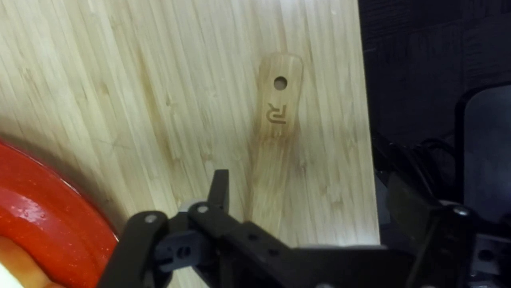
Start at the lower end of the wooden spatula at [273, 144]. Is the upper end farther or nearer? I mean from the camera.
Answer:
nearer
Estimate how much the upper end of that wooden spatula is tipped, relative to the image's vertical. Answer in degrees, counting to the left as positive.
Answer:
-6
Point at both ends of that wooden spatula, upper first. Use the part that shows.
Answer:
[282, 53] and [264, 234]
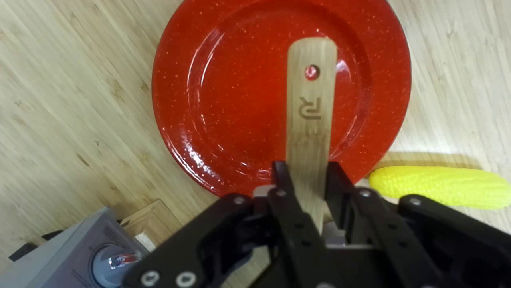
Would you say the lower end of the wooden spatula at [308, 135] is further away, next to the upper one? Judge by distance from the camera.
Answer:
yes
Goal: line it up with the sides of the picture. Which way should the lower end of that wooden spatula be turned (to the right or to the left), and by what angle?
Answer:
0 degrees
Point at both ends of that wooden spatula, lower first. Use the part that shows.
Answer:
[308, 231] and [309, 37]
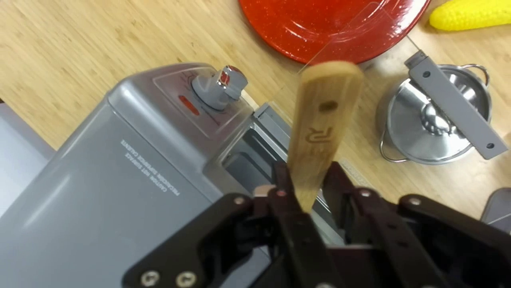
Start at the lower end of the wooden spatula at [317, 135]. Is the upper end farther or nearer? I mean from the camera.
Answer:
nearer
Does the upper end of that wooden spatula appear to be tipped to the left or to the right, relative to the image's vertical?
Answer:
to the right
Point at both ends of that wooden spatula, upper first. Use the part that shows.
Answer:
[339, 59] and [296, 208]
